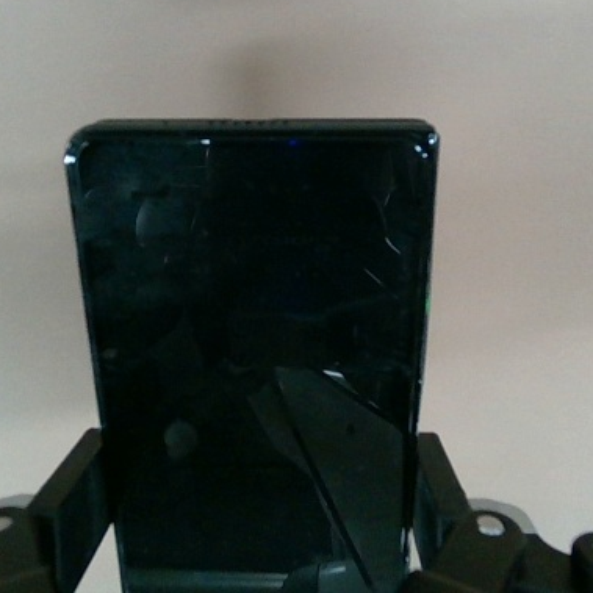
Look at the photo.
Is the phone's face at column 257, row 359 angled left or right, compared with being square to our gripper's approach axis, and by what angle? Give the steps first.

Normal (right, down, forward): x=-0.07, y=0.44, z=-0.89
Fingers: x=0.01, y=-0.20, z=0.98
Result: 4° left

